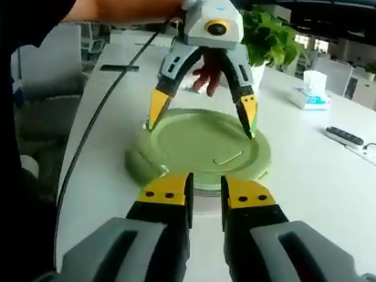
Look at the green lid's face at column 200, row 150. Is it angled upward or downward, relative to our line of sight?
upward
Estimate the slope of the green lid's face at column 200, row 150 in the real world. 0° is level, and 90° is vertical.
1 deg
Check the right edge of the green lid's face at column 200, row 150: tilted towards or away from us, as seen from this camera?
away from us
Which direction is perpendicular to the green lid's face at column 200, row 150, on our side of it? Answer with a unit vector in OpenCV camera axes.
x=0.10, y=-0.83, z=-0.54
